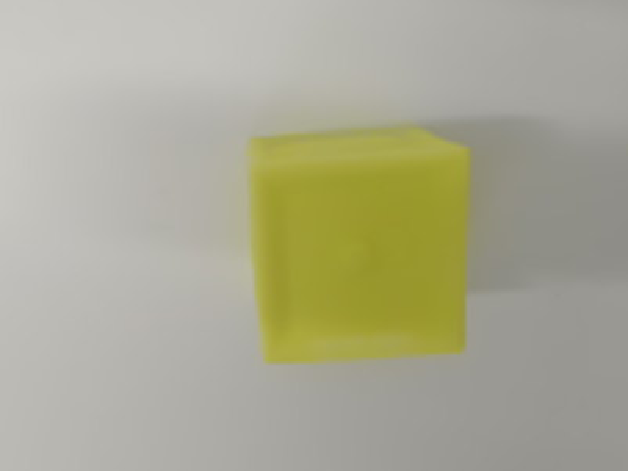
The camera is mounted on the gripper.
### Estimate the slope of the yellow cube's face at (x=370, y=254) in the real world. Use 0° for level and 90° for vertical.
2 degrees

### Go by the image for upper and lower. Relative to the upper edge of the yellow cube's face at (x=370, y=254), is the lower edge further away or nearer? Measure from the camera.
further away

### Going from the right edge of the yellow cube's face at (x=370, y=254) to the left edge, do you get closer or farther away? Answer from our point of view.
closer

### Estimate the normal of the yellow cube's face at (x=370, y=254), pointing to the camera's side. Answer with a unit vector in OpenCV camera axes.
[0.13, 0.20, -0.97]

